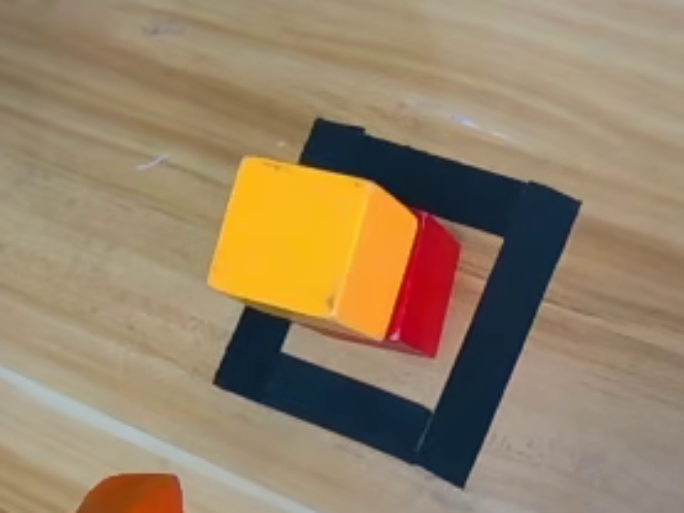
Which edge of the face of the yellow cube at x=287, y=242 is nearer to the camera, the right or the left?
the right edge

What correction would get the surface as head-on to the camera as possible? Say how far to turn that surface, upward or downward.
turn it downward by 16°

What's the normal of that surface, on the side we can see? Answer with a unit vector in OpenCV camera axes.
[-0.39, -0.23, -0.89]

